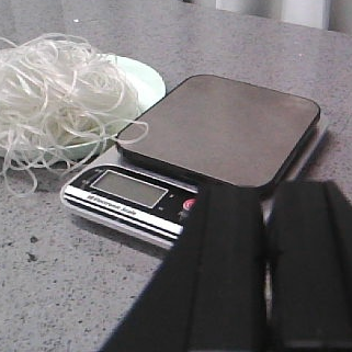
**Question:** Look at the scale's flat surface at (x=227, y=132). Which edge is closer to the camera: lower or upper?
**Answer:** Lower

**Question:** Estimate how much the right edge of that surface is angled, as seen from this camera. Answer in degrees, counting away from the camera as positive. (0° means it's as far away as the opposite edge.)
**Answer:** 0

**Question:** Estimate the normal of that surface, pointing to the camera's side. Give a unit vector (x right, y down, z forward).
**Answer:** x=-0.06, y=-0.78, z=-0.62

